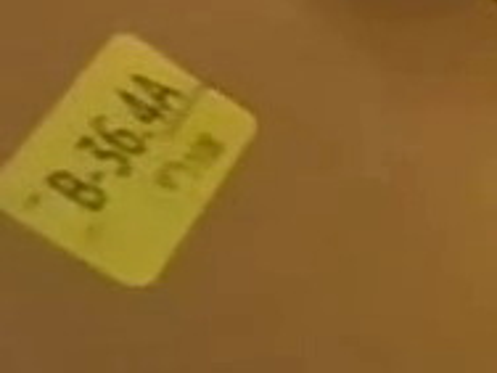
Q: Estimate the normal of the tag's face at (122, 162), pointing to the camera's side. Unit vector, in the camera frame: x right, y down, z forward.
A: (0.58, -0.49, -0.65)
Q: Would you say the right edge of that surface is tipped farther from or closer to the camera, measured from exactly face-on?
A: Farther from the camera
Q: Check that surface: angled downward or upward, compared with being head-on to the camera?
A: Upward
